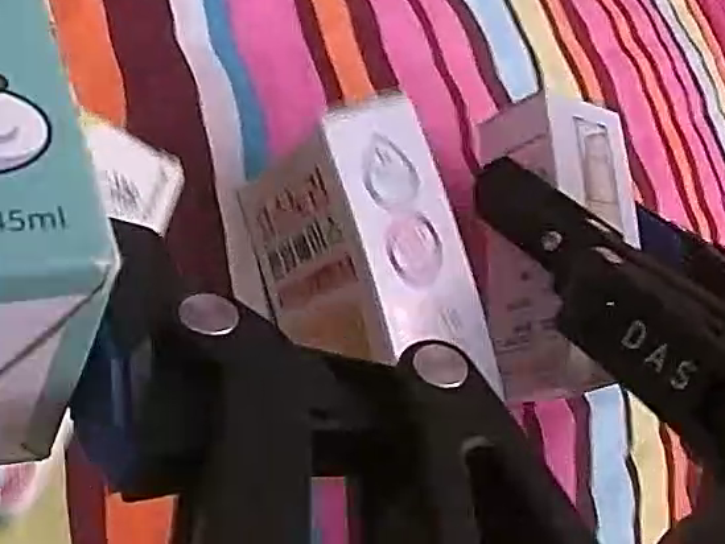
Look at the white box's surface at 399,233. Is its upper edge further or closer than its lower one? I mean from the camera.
further
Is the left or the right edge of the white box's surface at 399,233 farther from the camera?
right
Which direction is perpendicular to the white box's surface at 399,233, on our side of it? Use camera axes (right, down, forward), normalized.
(0.55, -0.25, -0.80)
